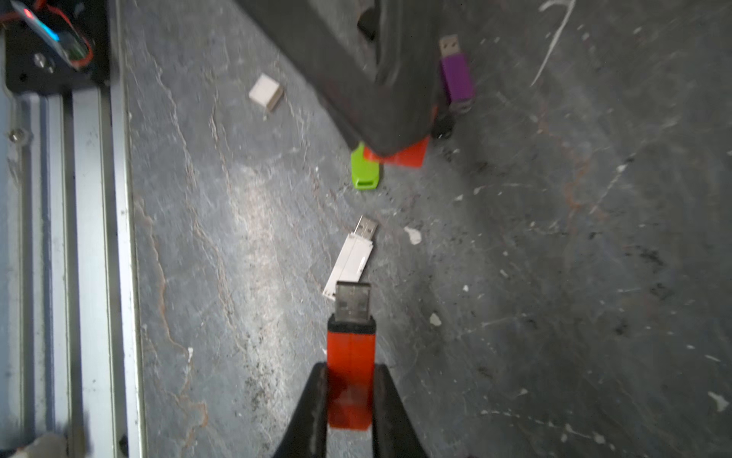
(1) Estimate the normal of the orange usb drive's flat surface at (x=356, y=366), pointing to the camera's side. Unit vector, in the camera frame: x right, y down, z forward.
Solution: x=0.03, y=0.05, z=-1.00
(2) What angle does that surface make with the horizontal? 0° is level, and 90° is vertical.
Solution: 9°
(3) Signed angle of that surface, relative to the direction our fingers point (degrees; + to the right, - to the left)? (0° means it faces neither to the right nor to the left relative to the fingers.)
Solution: -1
